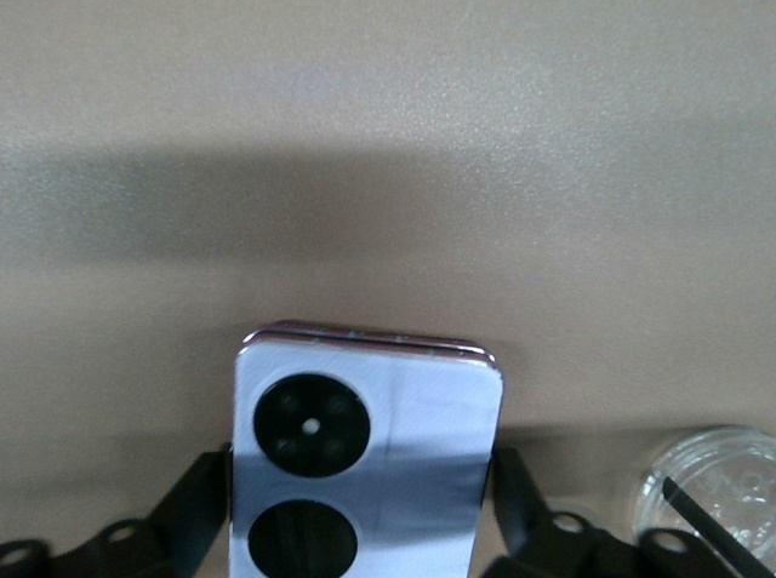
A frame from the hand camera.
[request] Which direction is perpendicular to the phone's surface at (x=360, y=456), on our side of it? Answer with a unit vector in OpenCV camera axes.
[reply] x=0.03, y=0.19, z=-0.98
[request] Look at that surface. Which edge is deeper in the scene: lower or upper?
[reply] lower
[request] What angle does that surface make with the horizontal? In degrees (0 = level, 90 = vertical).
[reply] 4 degrees
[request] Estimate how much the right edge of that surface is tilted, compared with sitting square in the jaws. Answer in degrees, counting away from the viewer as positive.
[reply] 2
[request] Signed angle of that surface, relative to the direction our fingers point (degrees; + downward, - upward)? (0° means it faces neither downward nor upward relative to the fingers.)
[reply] 4
